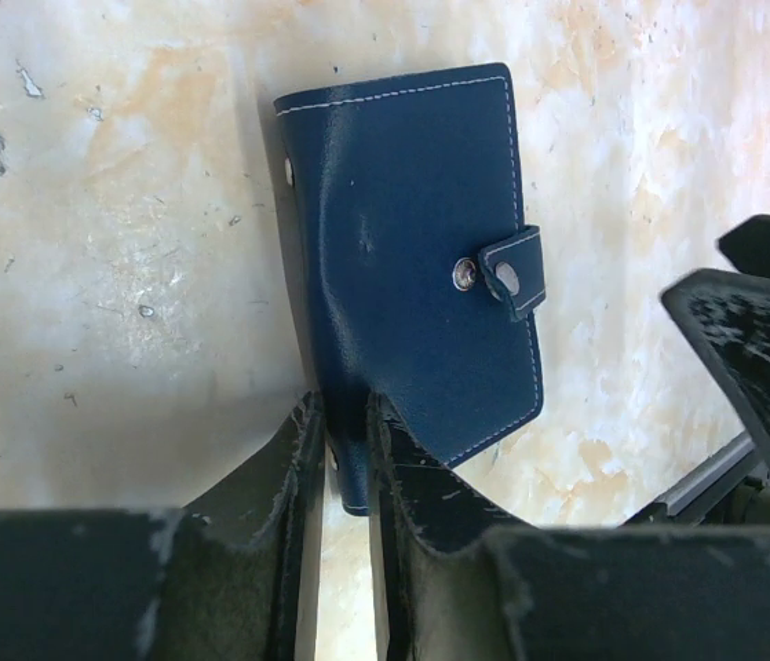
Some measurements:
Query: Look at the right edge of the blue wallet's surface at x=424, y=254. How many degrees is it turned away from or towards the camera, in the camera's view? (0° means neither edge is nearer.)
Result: 39 degrees away.
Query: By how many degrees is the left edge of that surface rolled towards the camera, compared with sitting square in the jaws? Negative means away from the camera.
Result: 31
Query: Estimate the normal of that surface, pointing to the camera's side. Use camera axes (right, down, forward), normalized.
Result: [0.58, 0.17, -0.80]
